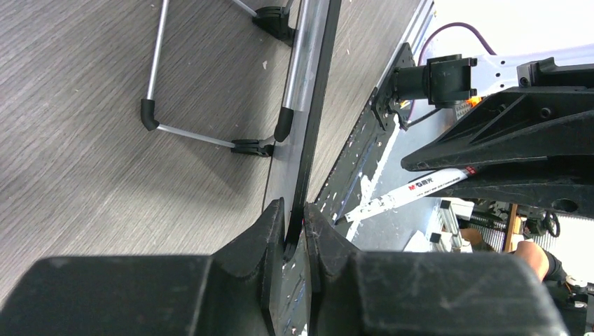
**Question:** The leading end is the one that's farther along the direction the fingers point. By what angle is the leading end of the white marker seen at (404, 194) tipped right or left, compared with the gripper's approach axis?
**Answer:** right by 69°

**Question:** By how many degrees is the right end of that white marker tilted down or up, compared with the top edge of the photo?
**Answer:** up by 23°

